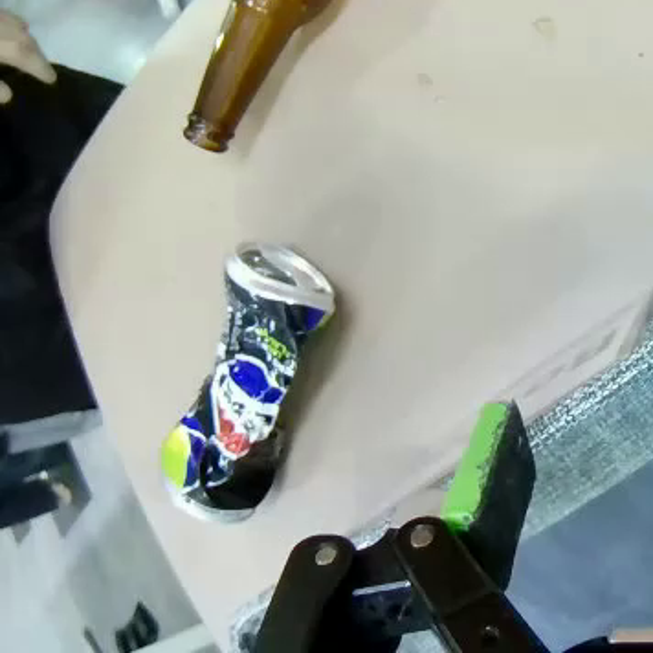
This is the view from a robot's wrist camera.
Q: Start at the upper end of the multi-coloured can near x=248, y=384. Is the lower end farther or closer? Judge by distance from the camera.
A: farther
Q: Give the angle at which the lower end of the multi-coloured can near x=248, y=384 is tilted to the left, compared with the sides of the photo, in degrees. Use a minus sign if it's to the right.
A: 19
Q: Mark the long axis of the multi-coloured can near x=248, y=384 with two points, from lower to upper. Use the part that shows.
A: x=206, y=519 and x=297, y=251
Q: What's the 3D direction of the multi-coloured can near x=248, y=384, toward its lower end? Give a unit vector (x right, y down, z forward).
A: [-0.36, 0.85, 0.38]
